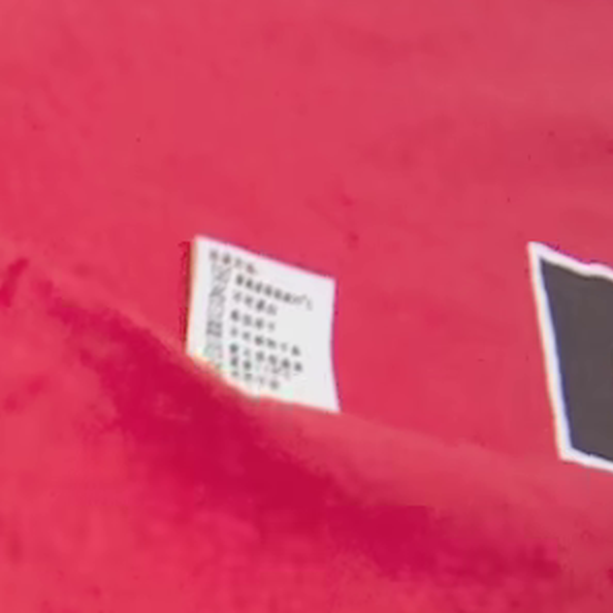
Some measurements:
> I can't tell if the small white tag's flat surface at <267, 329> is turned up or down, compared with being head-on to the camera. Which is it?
Up
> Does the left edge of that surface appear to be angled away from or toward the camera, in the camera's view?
Toward
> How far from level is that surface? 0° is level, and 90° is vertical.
5 degrees
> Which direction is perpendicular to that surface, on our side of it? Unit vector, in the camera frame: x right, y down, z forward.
(0.61, -0.50, -0.62)
